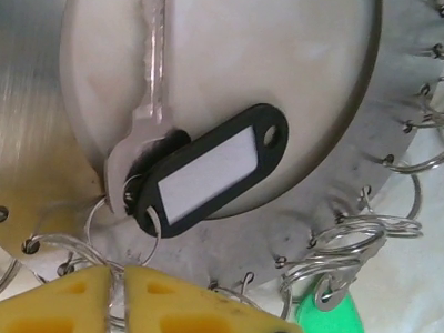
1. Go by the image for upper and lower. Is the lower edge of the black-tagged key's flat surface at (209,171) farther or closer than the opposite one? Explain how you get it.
Normal (right, down, forward): (0.59, 0.35, -0.72)
Result: Farther.
